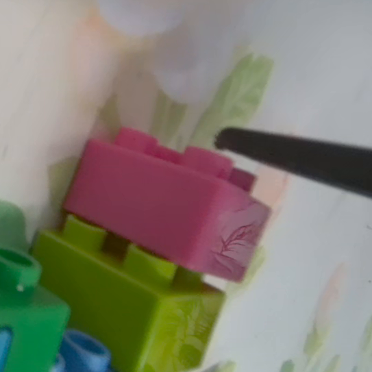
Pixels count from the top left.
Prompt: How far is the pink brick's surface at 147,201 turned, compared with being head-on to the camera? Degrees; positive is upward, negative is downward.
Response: 5

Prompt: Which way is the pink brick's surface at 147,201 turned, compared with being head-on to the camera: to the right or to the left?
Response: To the left.

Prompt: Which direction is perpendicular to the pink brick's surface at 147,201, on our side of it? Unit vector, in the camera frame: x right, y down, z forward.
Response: x=-0.28, y=-0.11, z=-0.95

